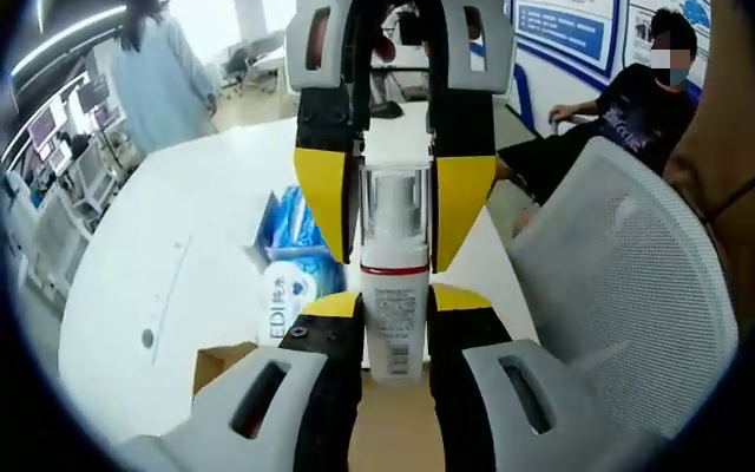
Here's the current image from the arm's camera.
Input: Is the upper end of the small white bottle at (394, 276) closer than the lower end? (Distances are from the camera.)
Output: Yes
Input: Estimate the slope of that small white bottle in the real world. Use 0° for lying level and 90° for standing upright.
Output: 52°
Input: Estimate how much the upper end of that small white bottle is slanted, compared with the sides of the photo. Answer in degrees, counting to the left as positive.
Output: 0
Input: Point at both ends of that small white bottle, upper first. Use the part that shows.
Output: (395, 166) and (393, 383)
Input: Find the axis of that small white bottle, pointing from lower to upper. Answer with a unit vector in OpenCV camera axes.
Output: [-0.01, -0.96, -0.26]
